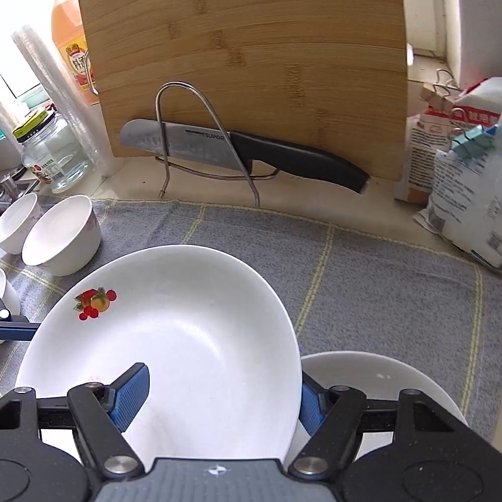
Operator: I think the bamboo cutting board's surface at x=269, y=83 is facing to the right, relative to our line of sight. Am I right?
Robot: No
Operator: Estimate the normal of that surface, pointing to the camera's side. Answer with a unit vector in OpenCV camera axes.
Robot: [-0.45, 0.51, -0.73]
